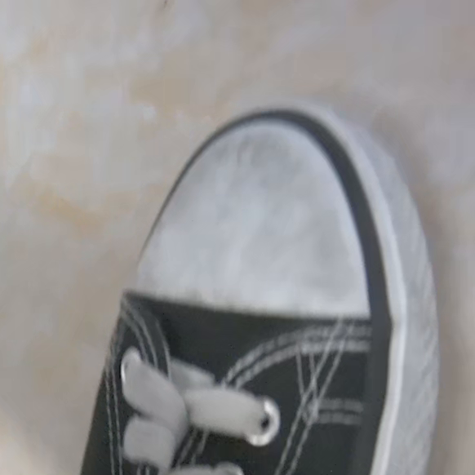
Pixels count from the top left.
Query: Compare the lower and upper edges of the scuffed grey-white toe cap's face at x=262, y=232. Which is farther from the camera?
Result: Upper
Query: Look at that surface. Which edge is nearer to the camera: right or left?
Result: Right
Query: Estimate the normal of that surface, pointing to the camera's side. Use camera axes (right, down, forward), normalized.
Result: [-0.42, -0.46, -0.78]
